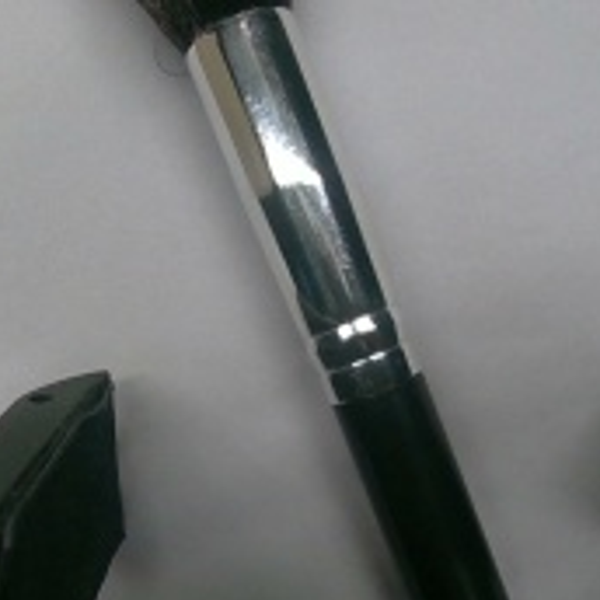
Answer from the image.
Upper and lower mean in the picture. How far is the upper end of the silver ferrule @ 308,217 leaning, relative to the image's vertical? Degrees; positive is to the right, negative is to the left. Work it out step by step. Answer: Ends: upper 227,21; lower 380,392
Result: -22
